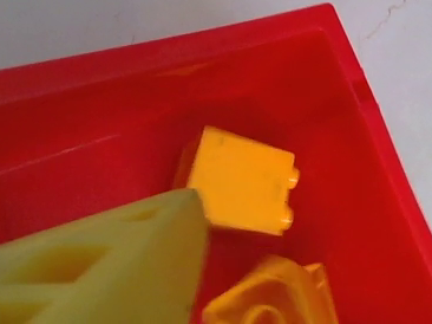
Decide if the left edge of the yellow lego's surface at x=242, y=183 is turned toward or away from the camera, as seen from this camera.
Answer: Toward the camera
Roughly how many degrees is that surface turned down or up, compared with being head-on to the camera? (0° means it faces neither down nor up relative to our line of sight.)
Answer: Up by 4°
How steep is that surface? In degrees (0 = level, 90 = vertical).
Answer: 5°
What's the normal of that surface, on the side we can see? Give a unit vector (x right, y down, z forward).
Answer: x=0.36, y=-0.10, z=-0.93
